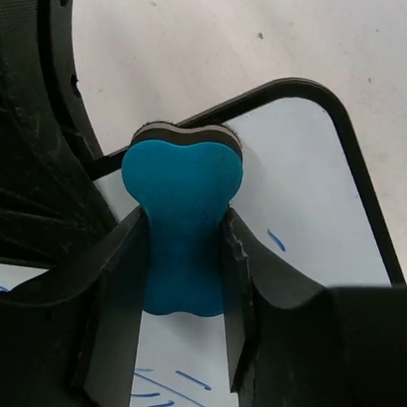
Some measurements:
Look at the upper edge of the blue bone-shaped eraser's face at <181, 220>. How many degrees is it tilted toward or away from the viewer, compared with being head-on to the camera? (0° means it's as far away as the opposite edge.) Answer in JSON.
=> {"direction": "toward", "degrees": 29}
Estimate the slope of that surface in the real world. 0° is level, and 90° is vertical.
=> 37°
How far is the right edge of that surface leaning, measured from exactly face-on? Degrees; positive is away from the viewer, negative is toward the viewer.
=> -7
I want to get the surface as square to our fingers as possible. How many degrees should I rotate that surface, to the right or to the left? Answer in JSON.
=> {"turn": "right", "degrees": 3}
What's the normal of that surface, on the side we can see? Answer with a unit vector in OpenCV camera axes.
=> x=-0.05, y=0.45, z=-0.89
